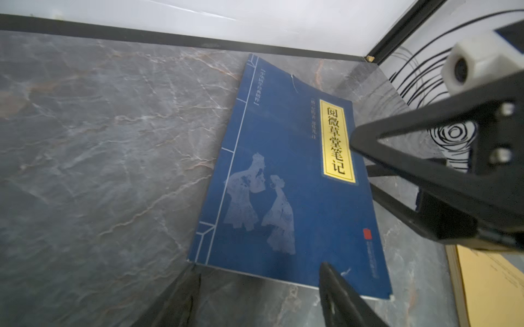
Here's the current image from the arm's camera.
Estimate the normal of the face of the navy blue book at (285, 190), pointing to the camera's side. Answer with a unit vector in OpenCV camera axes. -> [0.33, -0.48, -0.81]
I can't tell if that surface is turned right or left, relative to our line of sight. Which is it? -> right
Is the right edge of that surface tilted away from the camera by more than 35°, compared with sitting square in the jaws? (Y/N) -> N
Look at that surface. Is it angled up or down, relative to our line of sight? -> up
